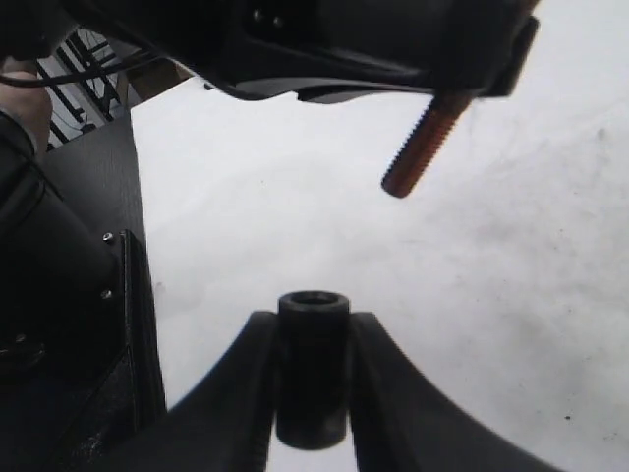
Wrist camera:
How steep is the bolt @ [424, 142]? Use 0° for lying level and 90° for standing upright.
44 degrees.
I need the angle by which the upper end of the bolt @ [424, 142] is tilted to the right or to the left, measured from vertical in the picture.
32 degrees to the right.
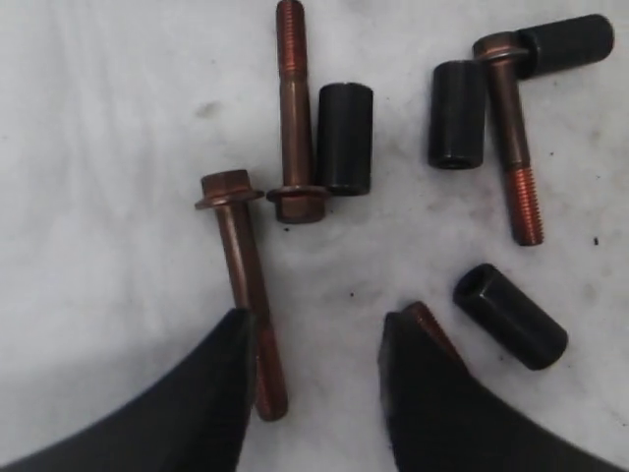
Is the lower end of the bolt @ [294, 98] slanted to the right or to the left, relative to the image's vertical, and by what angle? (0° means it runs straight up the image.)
3 degrees to the right.
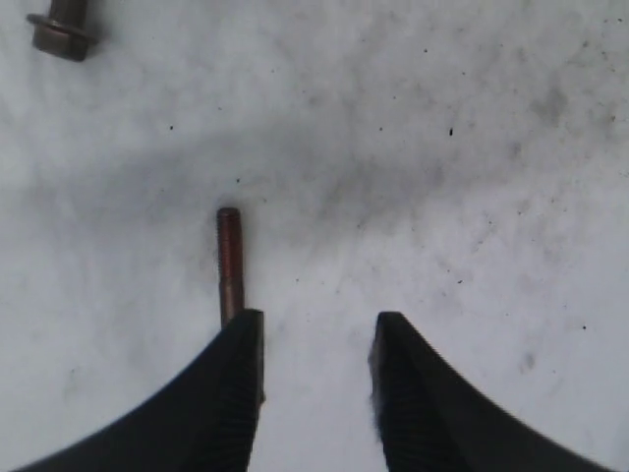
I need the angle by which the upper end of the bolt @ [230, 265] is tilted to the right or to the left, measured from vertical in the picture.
2 degrees to the left.
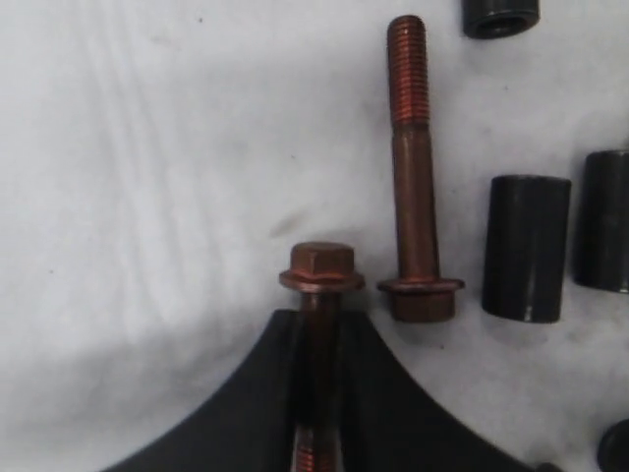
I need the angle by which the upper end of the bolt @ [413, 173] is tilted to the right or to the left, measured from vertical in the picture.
2 degrees to the left.
